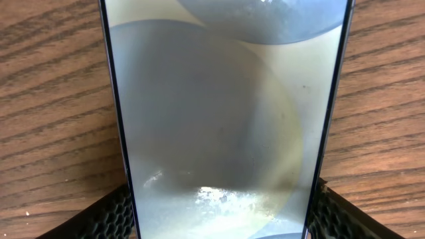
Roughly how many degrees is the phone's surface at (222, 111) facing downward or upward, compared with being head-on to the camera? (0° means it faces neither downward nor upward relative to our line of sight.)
down by 17°
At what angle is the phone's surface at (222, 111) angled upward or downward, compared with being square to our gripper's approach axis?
up by 7°
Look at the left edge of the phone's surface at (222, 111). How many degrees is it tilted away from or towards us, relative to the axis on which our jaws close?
away by 1°
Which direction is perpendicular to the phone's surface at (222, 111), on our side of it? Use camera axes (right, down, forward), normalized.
[-0.02, 0.33, -0.94]
